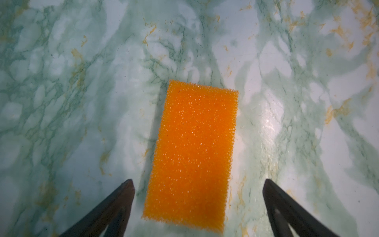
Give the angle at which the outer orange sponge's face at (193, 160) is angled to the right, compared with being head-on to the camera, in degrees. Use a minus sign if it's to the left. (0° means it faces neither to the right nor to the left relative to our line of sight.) -1
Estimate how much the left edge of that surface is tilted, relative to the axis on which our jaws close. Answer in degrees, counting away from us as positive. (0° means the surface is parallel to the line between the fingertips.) -1
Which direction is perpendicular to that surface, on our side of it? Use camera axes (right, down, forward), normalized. x=-0.04, y=-0.10, z=-0.99
